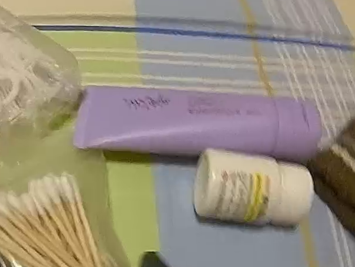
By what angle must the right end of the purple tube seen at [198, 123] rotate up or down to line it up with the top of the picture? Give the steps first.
Ends: right [320, 132]; left [75, 116]
Result: turn it 4° up
